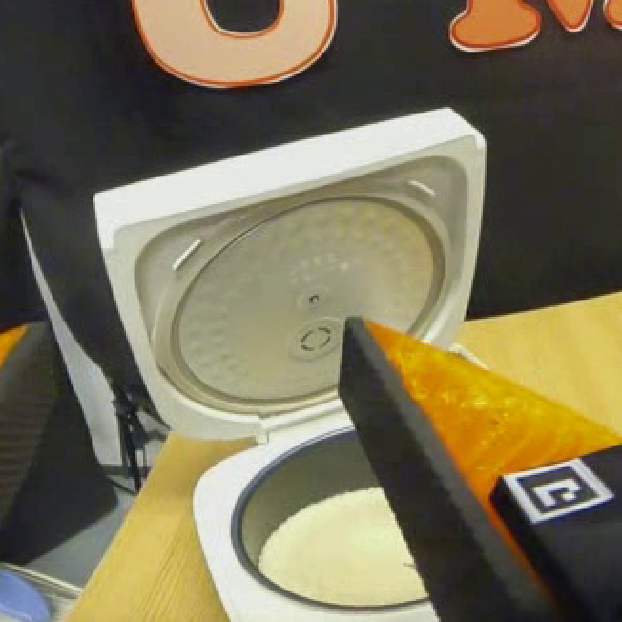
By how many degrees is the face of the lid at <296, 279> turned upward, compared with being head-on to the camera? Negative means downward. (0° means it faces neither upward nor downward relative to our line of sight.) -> -40
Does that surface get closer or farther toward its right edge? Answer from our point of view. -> farther
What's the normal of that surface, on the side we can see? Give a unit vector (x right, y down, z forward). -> [0.33, 0.66, -0.68]
